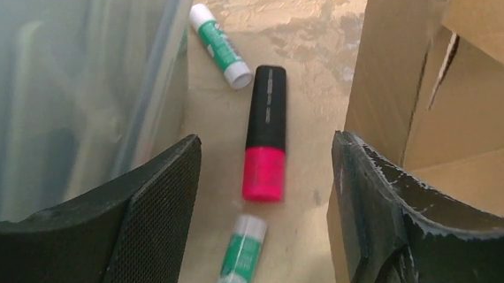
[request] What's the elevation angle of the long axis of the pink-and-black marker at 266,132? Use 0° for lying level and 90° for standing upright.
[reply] 2°
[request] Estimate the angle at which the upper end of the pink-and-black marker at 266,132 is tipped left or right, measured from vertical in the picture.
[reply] 2° right
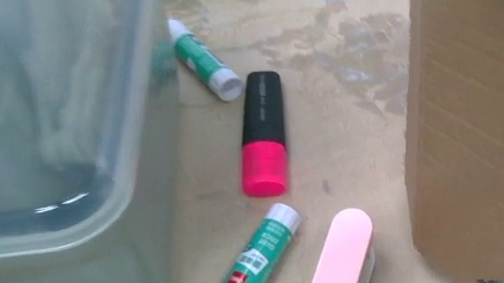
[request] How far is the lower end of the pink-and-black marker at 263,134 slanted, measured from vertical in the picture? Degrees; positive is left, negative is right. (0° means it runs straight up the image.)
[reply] 0
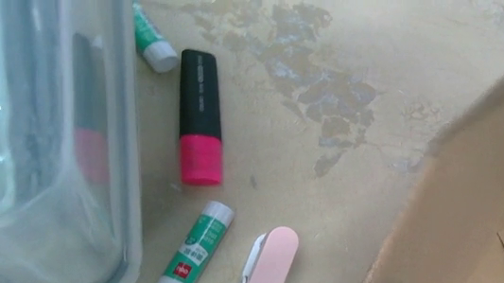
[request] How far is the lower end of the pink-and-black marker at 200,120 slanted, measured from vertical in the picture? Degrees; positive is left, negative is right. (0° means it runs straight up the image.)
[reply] -3
